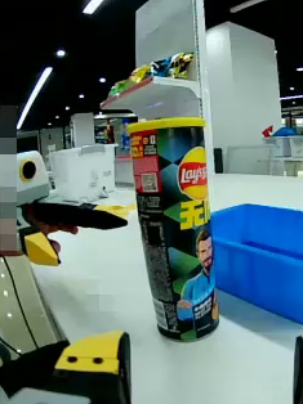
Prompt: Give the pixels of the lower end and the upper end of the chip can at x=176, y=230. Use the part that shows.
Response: x=190, y=340 and x=167, y=119

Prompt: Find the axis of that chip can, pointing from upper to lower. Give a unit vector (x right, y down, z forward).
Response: [0.11, 0.98, 0.18]

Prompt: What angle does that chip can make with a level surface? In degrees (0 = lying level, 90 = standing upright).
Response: 89 degrees.

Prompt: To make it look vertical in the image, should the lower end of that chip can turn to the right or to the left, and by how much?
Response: Turn it 6 degrees left.

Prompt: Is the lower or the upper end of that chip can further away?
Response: Lower.

